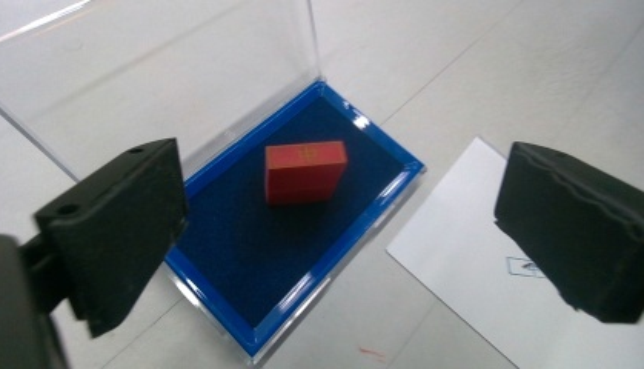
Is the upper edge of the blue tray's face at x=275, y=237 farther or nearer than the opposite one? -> Farther
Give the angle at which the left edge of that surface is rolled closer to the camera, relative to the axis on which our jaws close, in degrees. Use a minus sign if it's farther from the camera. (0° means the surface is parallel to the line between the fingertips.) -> 8
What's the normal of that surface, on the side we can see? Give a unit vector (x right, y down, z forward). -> [0.15, -0.42, -0.89]
